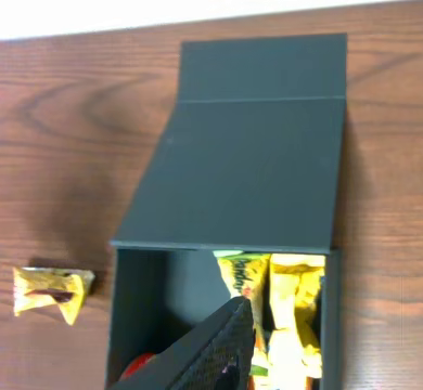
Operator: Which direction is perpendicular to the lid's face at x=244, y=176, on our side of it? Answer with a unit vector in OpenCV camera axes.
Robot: [-0.40, -0.54, -0.74]
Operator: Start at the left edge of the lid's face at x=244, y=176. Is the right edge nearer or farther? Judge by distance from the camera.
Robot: Nearer.
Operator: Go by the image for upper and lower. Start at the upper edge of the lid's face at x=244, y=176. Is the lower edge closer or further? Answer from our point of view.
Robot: Closer.
